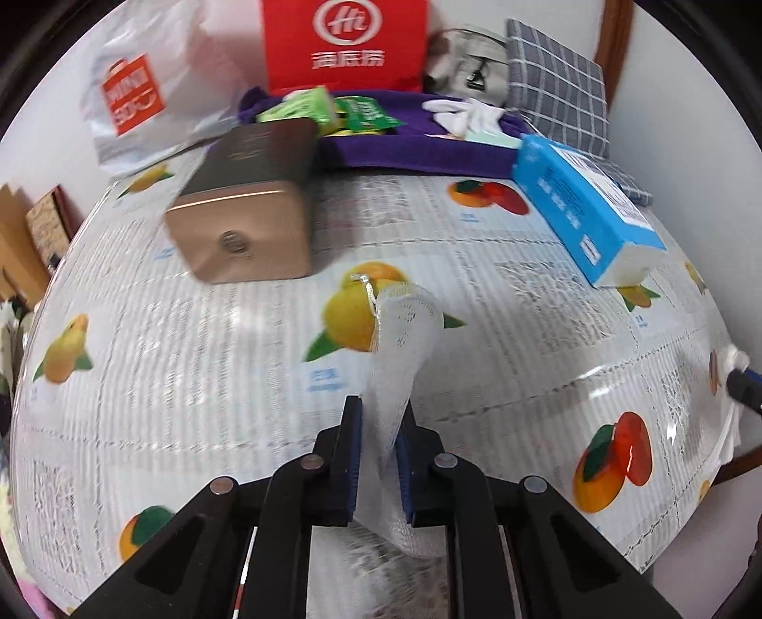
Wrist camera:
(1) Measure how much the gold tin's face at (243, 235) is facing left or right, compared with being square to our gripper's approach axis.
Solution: right by 7 deg
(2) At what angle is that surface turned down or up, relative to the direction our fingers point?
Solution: down by 41 deg
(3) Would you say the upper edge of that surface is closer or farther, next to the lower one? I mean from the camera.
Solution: closer
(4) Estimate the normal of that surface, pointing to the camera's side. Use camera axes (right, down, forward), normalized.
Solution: [0.10, 0.79, -0.61]
